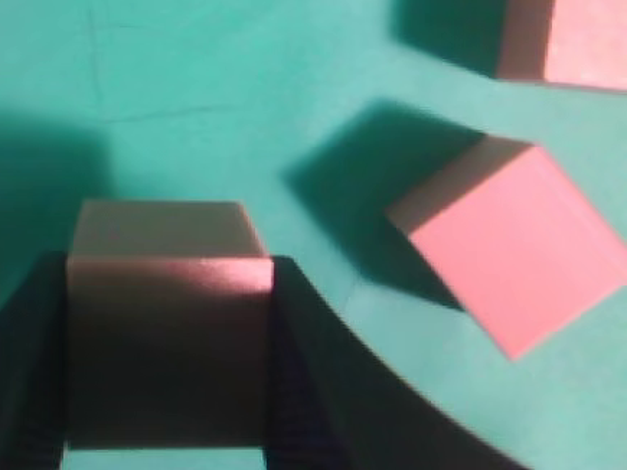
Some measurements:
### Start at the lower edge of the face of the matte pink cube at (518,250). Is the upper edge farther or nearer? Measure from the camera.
nearer

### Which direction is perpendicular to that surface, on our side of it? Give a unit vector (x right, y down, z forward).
x=0.07, y=0.16, z=-0.98

